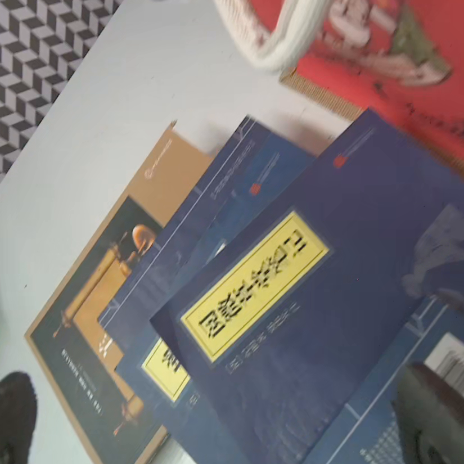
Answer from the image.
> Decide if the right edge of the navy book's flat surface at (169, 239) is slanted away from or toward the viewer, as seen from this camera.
Toward the viewer.
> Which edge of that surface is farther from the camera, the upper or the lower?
The upper edge.
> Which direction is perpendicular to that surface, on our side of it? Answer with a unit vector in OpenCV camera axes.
[-0.48, -0.36, -0.80]
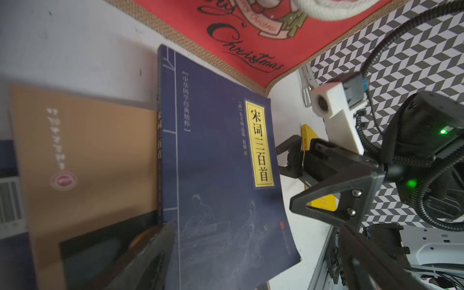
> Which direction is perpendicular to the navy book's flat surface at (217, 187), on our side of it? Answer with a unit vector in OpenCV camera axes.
[0.64, -0.27, -0.72]
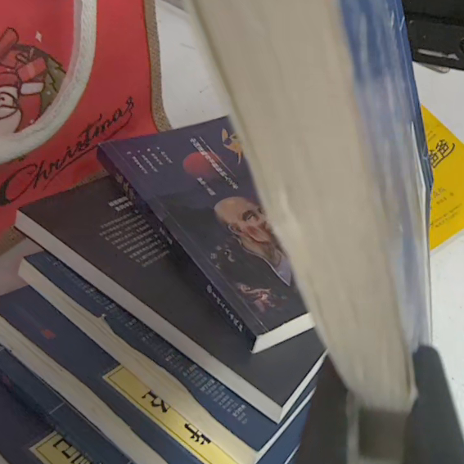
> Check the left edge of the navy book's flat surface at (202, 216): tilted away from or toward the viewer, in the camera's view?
Toward the viewer.
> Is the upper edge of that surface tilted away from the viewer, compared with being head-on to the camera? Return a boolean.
True
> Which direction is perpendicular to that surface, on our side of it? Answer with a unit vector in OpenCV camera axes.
[0.18, -0.64, -0.75]
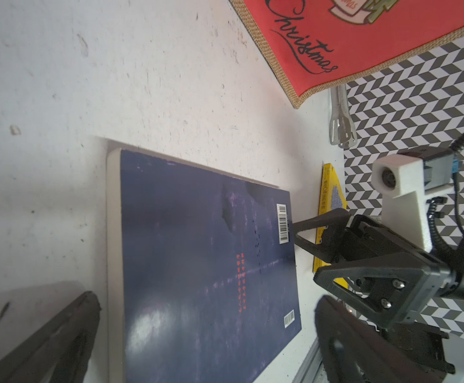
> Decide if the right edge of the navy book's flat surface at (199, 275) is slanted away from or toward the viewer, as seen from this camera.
Away from the viewer.
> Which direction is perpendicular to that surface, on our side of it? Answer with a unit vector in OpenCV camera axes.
[0.85, -0.12, -0.52]
